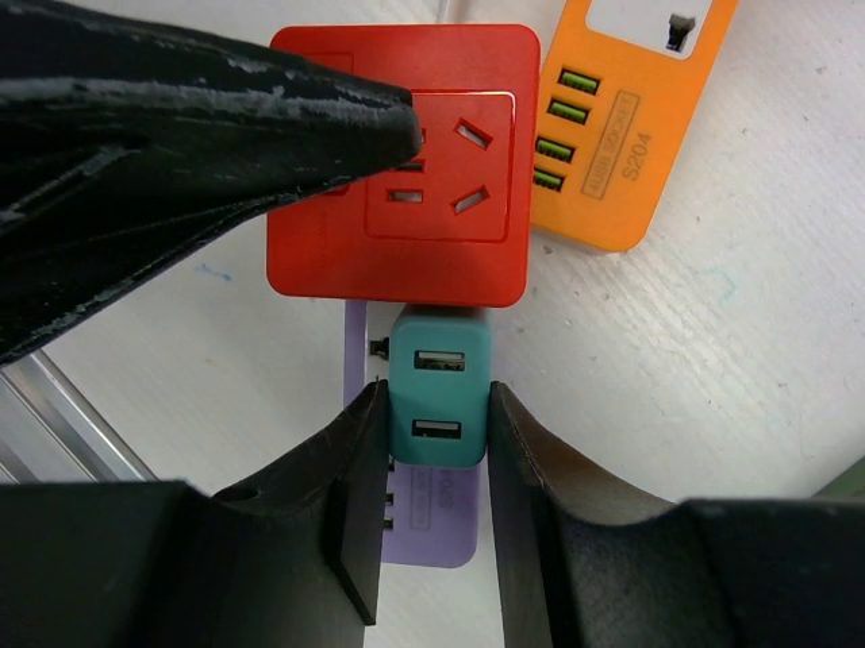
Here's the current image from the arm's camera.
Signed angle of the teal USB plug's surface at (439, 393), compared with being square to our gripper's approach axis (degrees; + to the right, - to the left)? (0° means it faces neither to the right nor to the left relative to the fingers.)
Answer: -5
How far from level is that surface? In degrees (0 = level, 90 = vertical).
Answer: 3 degrees
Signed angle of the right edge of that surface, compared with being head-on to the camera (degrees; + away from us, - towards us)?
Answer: -5
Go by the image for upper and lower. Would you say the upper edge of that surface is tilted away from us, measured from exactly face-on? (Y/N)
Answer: N
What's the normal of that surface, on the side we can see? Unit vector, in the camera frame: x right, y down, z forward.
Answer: x=-0.09, y=0.16, z=-0.98
